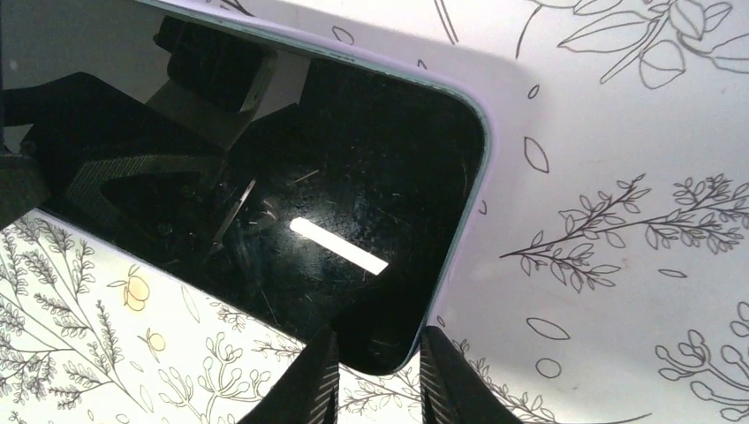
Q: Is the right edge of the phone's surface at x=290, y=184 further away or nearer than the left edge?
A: Nearer
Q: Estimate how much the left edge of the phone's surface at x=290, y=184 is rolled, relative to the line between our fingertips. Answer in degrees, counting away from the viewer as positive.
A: 12
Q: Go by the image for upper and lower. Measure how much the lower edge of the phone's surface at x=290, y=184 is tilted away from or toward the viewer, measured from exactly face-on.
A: 7 degrees away
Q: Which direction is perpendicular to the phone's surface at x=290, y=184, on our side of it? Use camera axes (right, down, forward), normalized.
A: (-0.25, 0.17, -0.95)
